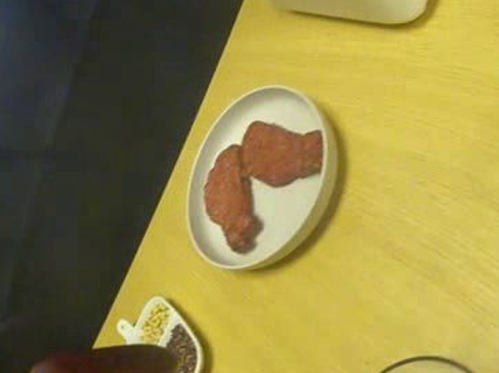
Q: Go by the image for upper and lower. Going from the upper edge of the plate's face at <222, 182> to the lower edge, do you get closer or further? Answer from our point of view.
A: closer
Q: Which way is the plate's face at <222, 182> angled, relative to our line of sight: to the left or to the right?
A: left
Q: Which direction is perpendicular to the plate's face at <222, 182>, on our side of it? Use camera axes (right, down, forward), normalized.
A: x=-0.69, y=-0.26, z=-0.67
